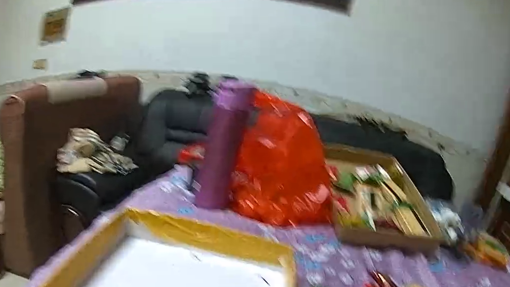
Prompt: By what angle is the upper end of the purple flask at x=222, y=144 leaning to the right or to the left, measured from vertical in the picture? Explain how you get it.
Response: Ends: upper x=239, y=80; lower x=208, y=209
Result: 14° to the right.

